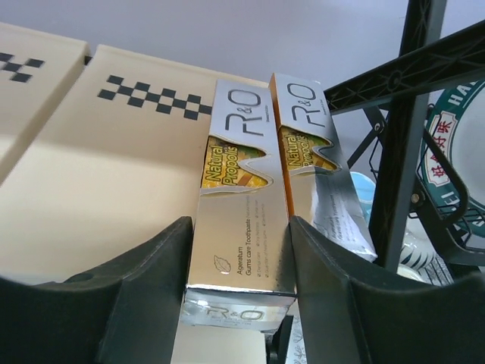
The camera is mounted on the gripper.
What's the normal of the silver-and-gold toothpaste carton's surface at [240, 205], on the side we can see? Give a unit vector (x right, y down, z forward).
x=0.20, y=-0.69, z=-0.70
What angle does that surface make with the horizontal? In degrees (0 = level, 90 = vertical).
4 degrees
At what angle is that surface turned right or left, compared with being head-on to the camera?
right by 15 degrees
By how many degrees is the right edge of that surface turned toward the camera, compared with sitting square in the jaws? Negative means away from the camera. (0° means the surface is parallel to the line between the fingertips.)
-12
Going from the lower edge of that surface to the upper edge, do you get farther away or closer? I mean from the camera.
farther away
